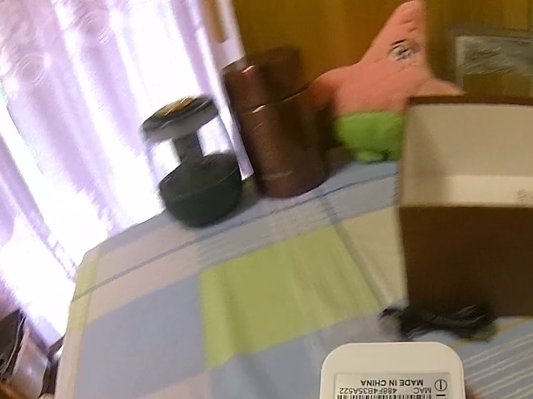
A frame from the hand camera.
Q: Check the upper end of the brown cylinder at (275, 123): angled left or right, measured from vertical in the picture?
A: left
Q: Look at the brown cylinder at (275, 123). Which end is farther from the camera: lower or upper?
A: lower
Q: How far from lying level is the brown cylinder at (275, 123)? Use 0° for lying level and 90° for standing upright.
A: 87 degrees
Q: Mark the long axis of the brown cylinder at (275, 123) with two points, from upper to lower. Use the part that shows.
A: (256, 53) and (295, 194)
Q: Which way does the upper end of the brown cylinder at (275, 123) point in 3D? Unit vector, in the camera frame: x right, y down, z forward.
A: [-0.31, -0.85, -0.43]
